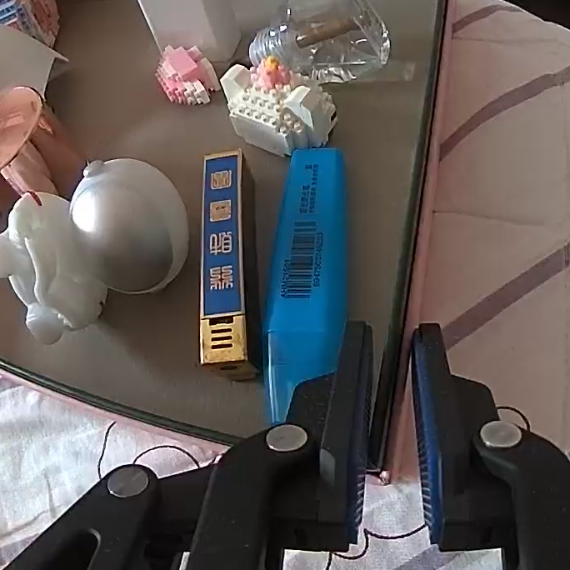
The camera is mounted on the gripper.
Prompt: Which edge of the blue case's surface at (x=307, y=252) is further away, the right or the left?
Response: The left edge

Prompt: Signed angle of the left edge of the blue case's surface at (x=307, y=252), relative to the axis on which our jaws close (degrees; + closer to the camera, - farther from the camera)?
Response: -1

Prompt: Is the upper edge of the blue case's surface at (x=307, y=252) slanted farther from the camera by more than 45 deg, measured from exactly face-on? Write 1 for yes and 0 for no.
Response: 0

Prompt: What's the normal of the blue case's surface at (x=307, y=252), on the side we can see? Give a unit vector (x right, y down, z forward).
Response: x=-0.19, y=-0.45, z=-0.87

